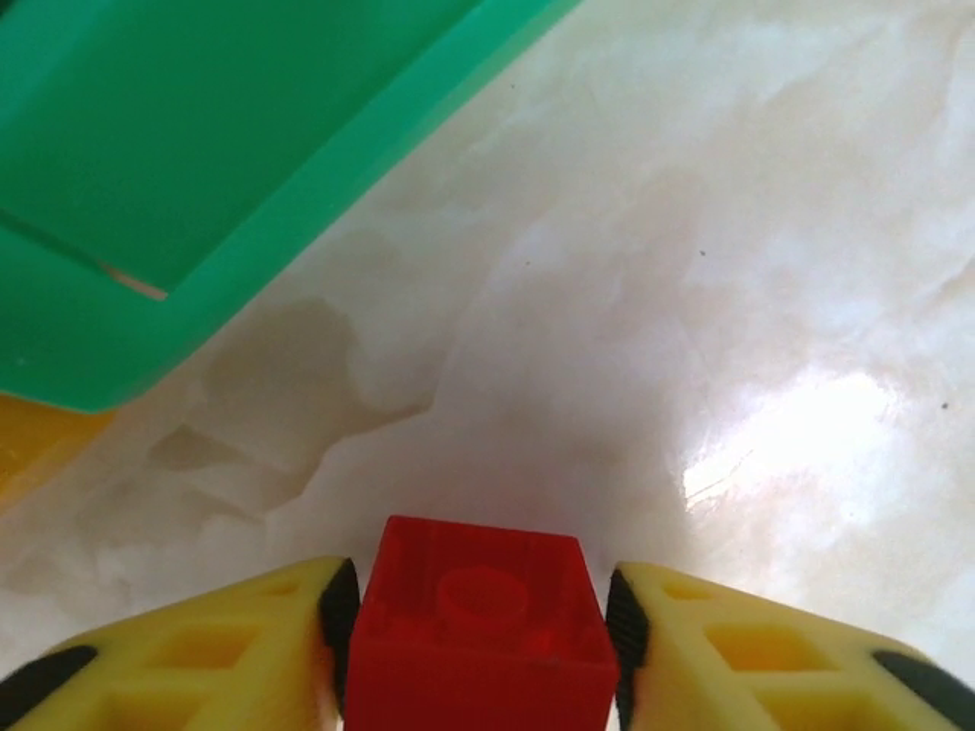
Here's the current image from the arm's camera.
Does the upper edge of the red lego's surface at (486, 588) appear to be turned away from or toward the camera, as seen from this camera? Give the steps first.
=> Normal (right, down, forward): x=0.13, y=-0.96, z=-0.25
Result: Away
